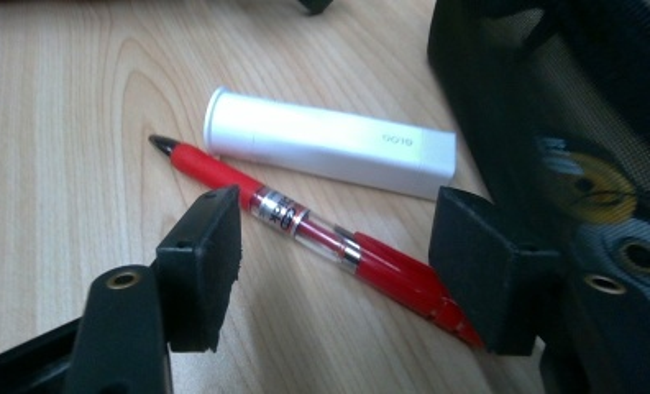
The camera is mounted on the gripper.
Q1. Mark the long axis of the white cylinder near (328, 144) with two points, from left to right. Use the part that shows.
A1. (204, 121) and (454, 169)

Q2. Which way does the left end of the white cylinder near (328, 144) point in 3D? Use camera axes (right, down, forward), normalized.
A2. x=-0.98, y=-0.20, z=0.03

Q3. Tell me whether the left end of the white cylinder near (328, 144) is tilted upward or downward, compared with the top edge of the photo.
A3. Up

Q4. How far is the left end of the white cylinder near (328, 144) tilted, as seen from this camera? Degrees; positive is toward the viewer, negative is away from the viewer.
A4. -3

